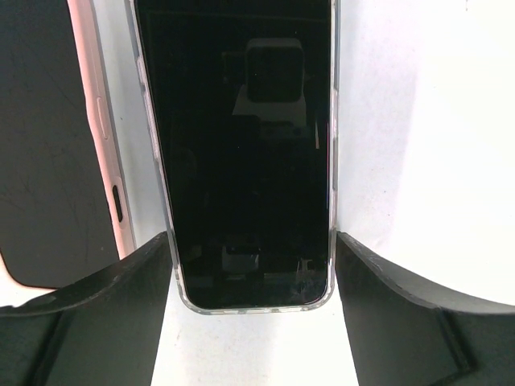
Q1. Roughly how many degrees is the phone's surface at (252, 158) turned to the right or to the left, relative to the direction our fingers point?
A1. 1 deg right

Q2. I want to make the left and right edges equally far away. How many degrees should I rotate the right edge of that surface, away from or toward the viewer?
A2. turn it 1 deg away from the viewer

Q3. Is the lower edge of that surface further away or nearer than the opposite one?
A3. further away

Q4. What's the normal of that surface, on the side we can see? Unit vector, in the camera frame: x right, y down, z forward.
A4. [0.00, 0.34, -0.94]

